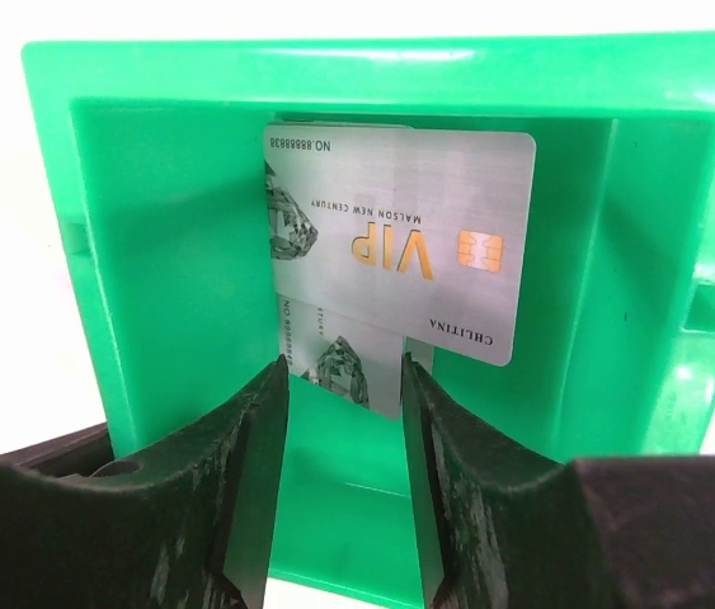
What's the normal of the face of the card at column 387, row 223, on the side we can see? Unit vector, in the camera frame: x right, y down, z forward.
x=-0.51, y=0.35, z=-0.79
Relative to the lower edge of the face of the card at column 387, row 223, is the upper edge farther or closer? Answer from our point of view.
Closer.
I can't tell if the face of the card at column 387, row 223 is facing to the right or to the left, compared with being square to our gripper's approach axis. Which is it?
Left.
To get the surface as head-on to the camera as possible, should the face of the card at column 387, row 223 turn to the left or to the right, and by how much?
Turn it right by 28 degrees.
